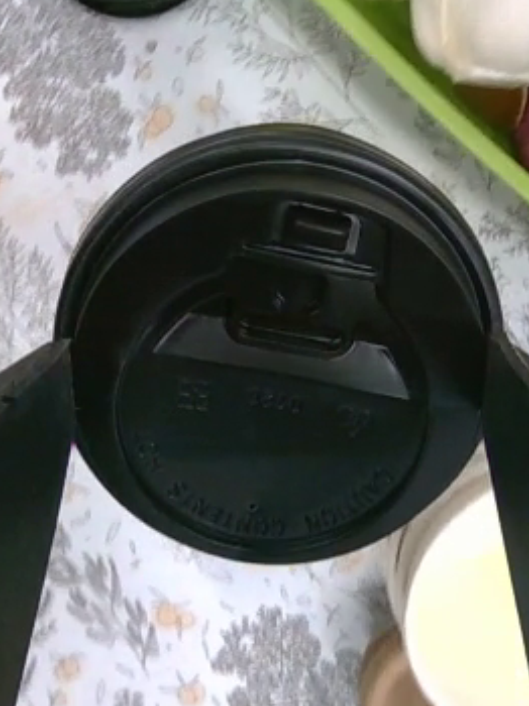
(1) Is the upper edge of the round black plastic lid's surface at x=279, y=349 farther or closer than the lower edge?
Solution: closer
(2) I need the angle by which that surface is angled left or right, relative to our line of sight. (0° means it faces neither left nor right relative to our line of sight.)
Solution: right by 1 degree
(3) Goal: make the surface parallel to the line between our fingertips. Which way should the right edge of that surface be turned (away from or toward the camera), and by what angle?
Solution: turn it toward the camera by 2 degrees
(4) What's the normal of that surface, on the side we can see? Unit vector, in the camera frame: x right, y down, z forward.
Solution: (0.01, 0.44, -0.90)
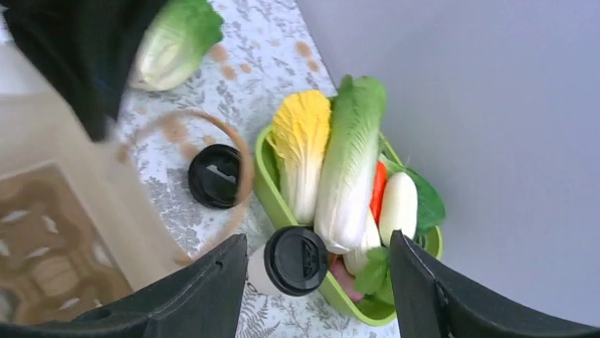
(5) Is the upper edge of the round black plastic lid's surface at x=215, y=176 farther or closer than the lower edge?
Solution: farther
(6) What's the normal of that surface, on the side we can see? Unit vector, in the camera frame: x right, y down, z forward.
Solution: (0.59, -0.36, -0.73)
